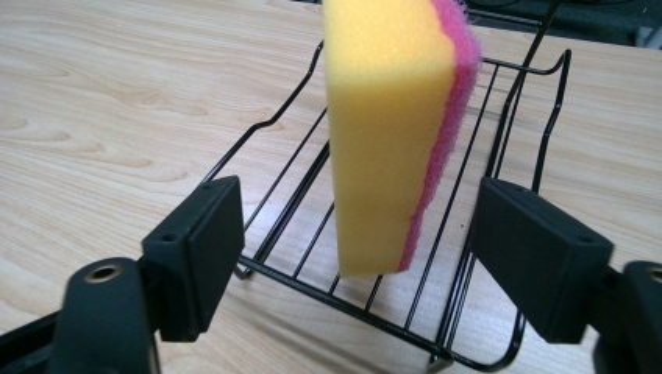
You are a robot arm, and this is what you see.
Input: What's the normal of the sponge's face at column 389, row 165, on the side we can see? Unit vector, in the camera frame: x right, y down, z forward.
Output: x=-0.04, y=0.82, z=-0.57
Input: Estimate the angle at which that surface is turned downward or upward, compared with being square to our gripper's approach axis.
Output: Downward by 37°
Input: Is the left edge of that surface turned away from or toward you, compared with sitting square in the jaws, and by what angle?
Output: Away from me by 2°
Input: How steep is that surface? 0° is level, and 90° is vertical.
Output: 90°
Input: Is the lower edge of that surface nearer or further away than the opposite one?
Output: Further away
